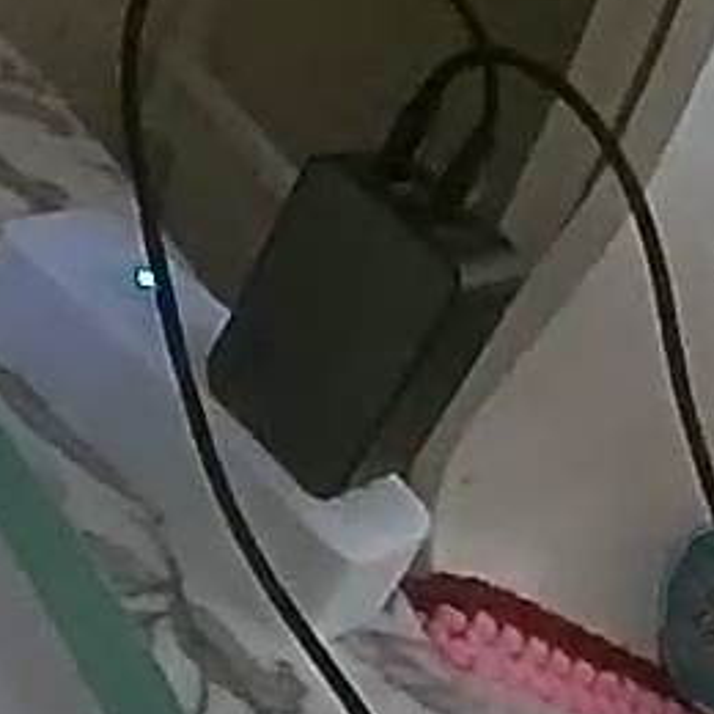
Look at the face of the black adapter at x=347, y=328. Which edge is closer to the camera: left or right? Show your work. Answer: Normal (right, down, forward): (-0.41, 0.21, -0.89)
Result: The right edge.
